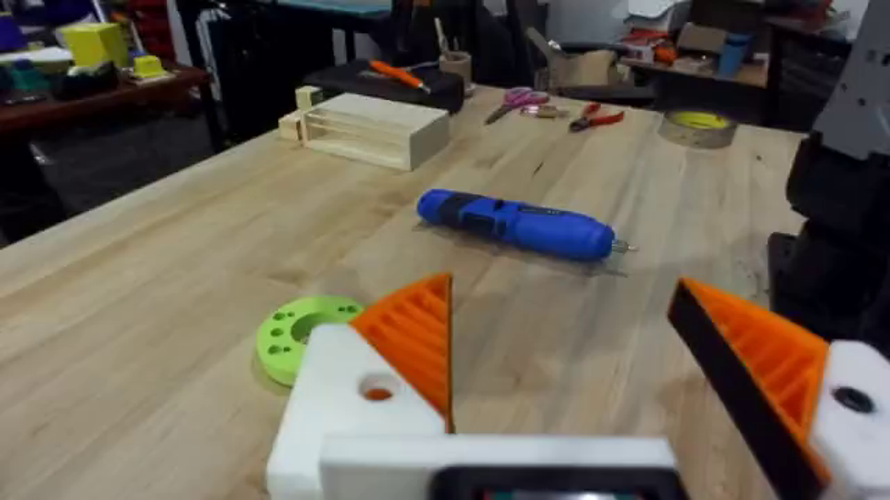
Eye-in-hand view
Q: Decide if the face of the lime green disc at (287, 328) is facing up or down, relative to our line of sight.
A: Up
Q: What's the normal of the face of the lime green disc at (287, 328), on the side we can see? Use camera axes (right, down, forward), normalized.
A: (0.02, -0.84, -0.55)
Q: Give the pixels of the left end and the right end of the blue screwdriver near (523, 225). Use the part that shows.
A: (417, 203) and (636, 249)
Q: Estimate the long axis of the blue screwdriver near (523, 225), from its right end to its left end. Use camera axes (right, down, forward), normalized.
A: (-0.89, -0.22, 0.40)
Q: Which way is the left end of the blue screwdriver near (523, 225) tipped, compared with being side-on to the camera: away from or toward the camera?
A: Away
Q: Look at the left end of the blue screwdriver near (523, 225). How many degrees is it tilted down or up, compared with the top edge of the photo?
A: Up by 12 deg
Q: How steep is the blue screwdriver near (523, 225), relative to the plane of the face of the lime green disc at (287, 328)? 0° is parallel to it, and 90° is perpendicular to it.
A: 3 deg
